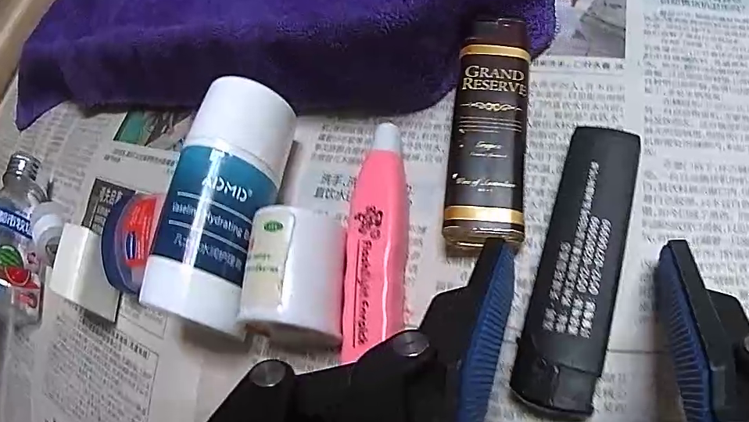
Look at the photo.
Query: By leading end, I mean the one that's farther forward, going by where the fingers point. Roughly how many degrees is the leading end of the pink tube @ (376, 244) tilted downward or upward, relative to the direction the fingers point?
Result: Up by 41 deg
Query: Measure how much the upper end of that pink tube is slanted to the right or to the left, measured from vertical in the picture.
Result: Right by 4 deg
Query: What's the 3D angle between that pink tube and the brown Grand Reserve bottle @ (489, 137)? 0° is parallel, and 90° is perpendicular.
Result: 9 deg
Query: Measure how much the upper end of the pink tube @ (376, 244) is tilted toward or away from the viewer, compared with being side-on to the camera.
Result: Away by 23 deg
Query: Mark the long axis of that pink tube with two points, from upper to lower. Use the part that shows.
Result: (388, 122) and (373, 366)
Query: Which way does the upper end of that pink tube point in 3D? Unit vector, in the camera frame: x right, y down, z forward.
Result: (0.09, -0.90, 0.42)
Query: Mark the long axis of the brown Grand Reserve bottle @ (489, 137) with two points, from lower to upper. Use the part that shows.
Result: (483, 257) and (499, 17)
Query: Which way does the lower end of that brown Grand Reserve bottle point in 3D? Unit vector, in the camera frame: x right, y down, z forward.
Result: (-0.13, 0.95, -0.28)
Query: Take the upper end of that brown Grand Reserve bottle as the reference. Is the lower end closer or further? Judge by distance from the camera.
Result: Closer
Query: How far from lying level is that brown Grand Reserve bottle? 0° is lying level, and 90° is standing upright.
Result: 6 deg
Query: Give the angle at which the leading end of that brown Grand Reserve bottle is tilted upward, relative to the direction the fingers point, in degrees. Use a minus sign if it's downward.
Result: 48
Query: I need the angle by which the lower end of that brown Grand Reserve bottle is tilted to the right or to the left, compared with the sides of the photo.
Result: Left by 4 deg
